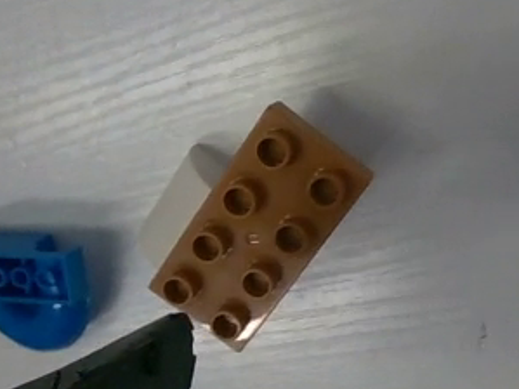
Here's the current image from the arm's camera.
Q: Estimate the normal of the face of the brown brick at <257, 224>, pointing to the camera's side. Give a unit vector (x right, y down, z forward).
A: (-0.33, 0.25, -0.91)
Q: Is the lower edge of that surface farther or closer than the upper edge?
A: Farther.
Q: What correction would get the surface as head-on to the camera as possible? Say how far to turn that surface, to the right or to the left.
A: Turn it 20° to the right.
